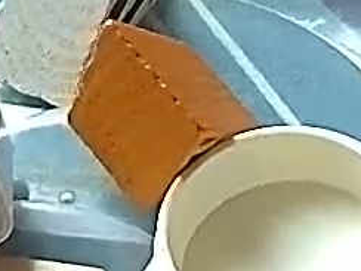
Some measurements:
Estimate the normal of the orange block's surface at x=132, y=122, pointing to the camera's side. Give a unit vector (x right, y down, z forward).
[-0.71, 0.45, -0.55]
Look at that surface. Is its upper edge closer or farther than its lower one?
Closer
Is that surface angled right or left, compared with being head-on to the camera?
Left
